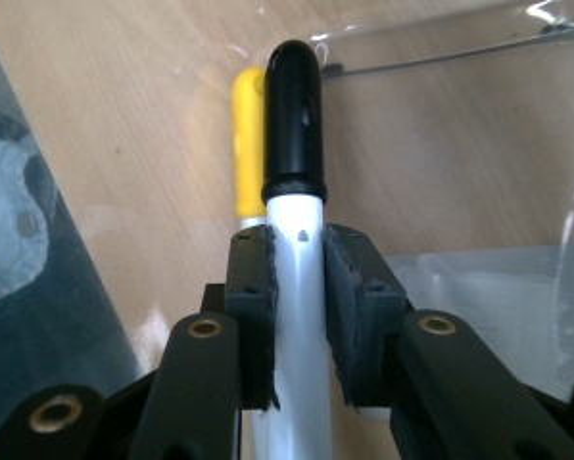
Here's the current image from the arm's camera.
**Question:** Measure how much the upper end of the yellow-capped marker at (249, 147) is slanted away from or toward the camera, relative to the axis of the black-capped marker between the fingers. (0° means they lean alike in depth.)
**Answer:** Toward the camera by 9°

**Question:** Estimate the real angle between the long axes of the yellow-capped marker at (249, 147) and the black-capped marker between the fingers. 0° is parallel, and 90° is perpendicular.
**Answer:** 9°

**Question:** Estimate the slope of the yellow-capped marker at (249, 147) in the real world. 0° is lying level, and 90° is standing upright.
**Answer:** 3°

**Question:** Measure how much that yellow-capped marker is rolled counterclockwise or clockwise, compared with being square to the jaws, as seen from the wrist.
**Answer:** Counterclockwise by 1°

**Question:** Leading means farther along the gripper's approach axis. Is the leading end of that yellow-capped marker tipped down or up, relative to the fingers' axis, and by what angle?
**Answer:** Up by 74°

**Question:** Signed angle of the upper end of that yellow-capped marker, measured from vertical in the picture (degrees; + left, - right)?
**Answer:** 0

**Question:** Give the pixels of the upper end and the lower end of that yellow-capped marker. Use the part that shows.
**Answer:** (248, 66) and (249, 223)

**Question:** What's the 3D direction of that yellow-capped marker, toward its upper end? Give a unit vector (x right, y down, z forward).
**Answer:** [0.00, -1.00, -0.04]

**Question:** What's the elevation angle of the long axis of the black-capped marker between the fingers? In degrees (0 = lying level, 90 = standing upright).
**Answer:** 6°

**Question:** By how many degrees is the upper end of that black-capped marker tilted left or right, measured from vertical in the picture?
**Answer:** 0°

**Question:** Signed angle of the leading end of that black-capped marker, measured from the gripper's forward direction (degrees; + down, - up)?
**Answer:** -66

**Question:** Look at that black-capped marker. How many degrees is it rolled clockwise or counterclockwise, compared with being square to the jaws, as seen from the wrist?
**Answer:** 0°

